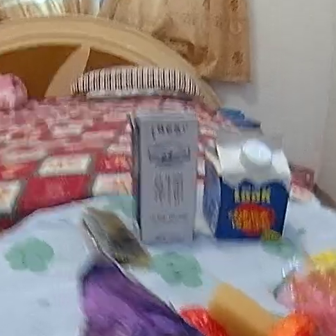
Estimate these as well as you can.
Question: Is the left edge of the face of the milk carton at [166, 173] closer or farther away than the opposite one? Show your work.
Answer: Normal (right, down, forward): [0.27, 0.21, -0.94]
Result: closer

